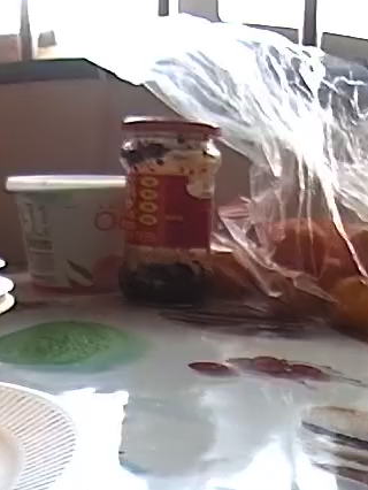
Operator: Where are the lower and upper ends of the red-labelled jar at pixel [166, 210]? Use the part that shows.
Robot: [166, 304] and [166, 118]
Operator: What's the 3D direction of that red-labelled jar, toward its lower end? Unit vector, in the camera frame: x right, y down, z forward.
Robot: [-0.03, 0.99, 0.14]
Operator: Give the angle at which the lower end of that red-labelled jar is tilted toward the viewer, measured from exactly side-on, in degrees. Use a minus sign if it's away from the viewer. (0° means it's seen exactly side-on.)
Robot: -5
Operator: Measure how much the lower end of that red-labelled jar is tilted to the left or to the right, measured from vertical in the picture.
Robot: 0°
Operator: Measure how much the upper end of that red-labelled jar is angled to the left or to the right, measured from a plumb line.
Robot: 1° to the left
